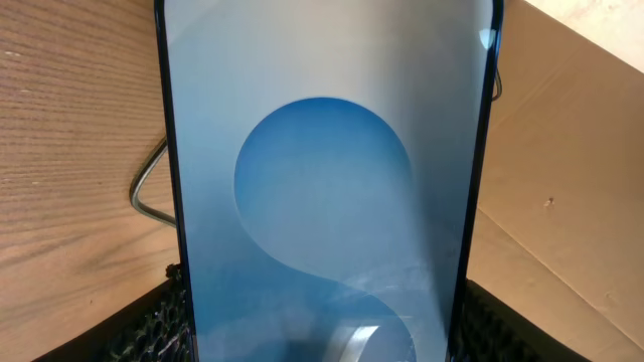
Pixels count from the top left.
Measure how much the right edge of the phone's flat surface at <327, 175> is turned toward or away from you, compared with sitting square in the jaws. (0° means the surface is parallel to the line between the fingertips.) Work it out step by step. Normal (right, down, forward): x=-0.01, y=0.22, z=-0.97
Line between the fingertips: x=1.00, y=0.01, z=-0.01
Result: 0°
